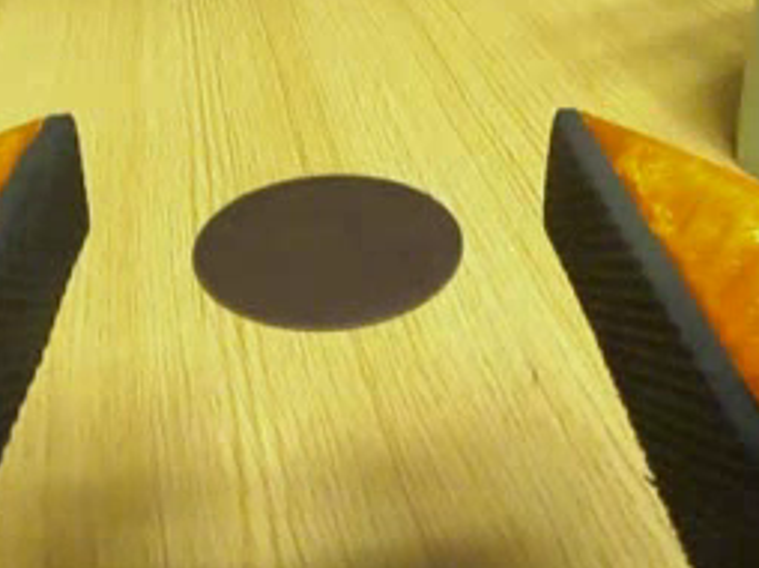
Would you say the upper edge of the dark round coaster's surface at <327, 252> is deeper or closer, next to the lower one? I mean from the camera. deeper
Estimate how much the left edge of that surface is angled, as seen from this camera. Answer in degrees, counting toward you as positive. -5
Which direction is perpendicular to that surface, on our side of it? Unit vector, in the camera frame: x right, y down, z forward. x=-0.04, y=-0.66, z=-0.75
